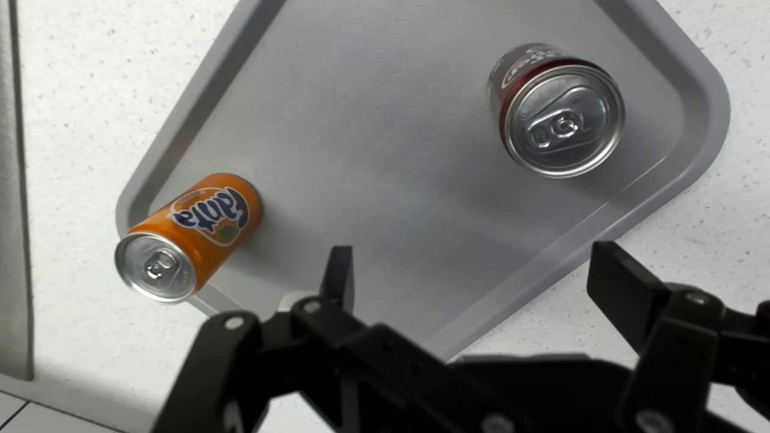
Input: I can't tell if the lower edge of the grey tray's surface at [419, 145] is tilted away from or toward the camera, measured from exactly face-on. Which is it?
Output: away
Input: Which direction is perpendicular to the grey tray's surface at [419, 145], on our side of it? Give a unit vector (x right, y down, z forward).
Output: x=-0.17, y=0.39, z=-0.91
